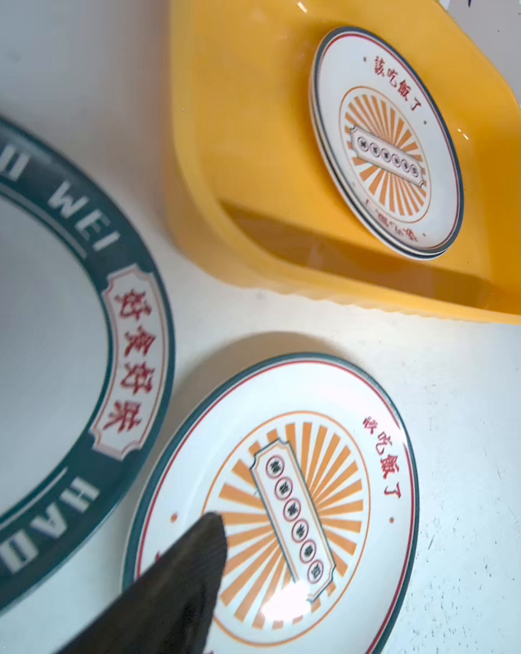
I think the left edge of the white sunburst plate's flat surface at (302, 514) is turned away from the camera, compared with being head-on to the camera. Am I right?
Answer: no
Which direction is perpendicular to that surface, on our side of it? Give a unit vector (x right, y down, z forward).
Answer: (0.44, -0.16, -0.88)
